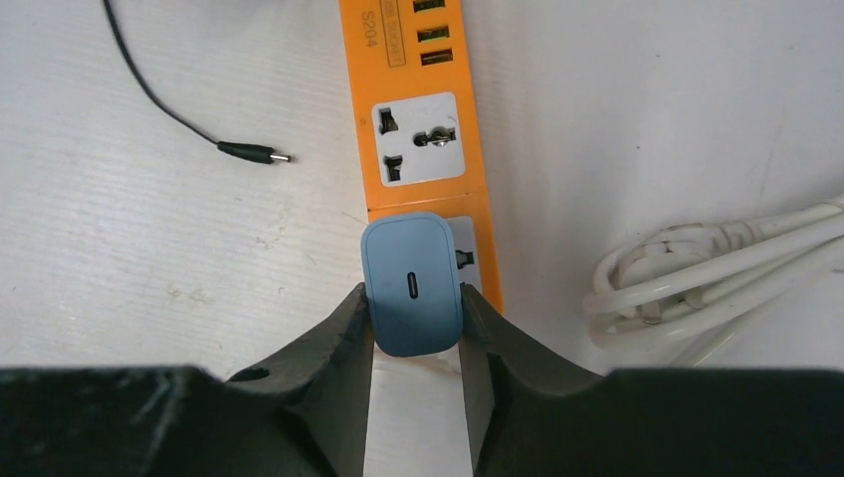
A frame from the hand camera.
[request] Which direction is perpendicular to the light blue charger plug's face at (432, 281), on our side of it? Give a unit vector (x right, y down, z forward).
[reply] [0.03, 0.03, -1.00]
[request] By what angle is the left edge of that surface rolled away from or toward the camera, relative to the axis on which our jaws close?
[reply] Toward by 2°
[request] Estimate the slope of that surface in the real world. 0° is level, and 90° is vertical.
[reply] 7°
